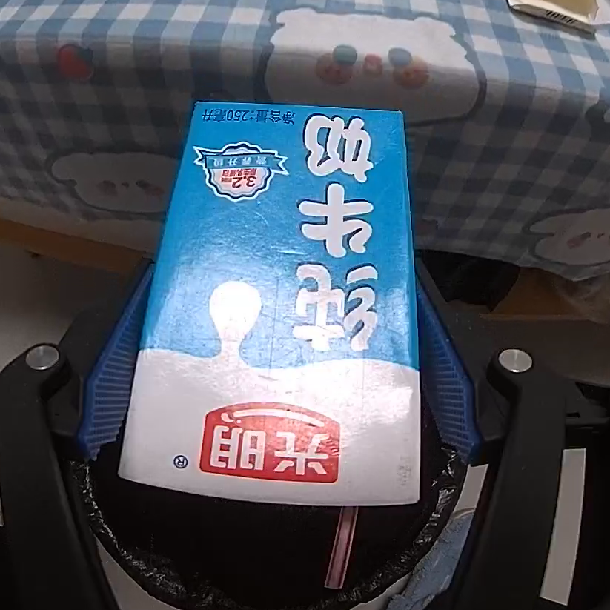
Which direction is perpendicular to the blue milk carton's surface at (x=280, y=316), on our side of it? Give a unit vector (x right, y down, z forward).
(0.02, -0.33, -0.94)
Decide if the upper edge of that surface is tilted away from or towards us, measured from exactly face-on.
Away
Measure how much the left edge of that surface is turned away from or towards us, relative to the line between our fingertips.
Away by 1°
